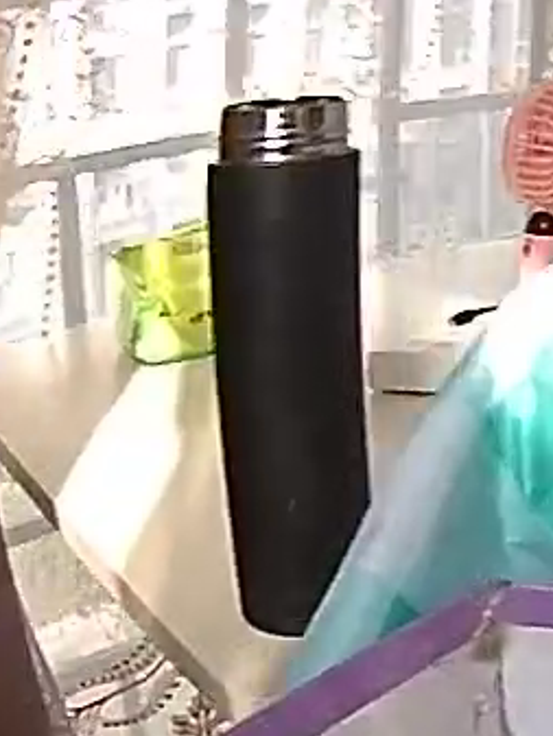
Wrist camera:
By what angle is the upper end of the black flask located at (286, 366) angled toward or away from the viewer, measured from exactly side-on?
15 degrees toward
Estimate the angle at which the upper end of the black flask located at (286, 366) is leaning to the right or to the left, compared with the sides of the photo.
2 degrees left
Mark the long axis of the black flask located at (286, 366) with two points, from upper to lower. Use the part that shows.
(288, 97) and (305, 635)
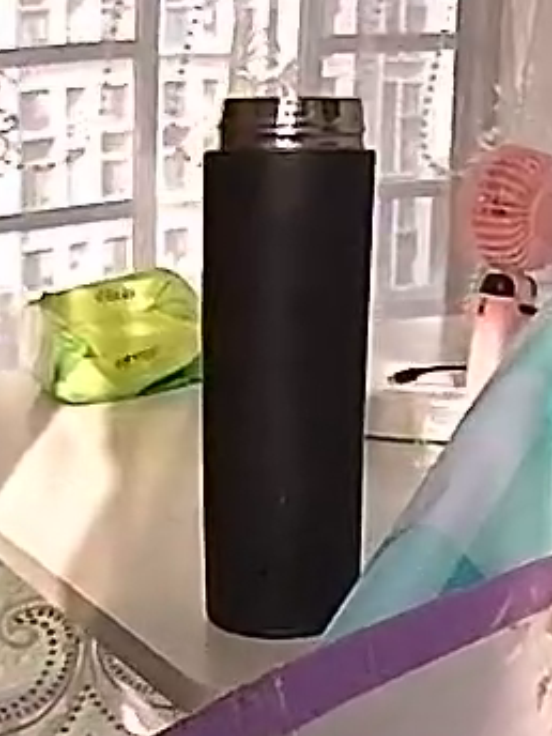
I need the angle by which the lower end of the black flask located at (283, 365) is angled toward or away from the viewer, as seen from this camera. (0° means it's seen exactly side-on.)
10 degrees away
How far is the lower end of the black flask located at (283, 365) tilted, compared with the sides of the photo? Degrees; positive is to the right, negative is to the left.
-1
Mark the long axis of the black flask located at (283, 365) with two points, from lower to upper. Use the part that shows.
(280, 636) and (293, 97)
